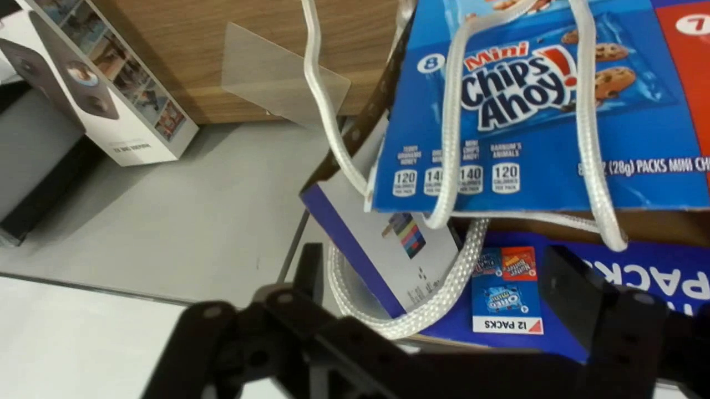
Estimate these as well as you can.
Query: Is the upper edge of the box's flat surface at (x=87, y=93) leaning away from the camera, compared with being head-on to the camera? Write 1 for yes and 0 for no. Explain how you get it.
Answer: Normal (right, down, forward): [-0.23, 0.77, -0.59]
Result: 0
